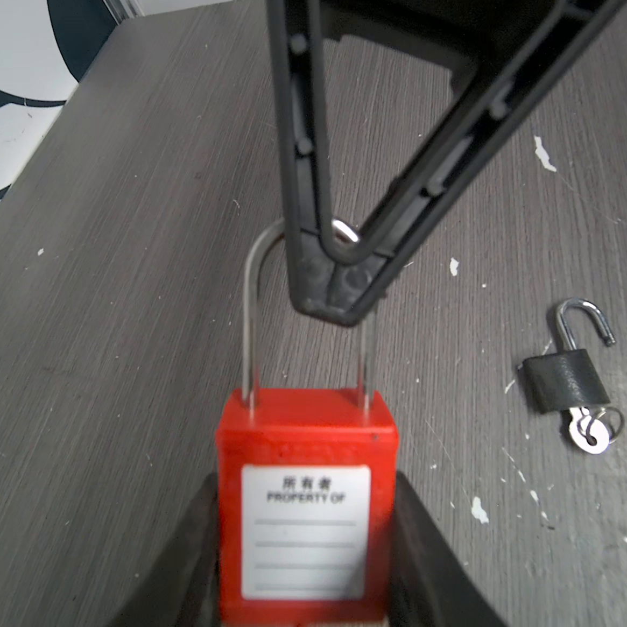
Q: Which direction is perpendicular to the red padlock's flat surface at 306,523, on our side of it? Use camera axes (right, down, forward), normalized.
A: x=0.05, y=0.06, z=-1.00
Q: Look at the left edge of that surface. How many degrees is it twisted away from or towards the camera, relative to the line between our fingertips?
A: 0 deg
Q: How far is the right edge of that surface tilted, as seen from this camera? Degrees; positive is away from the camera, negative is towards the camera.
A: 2
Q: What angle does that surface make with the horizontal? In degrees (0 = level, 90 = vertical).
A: 32 deg
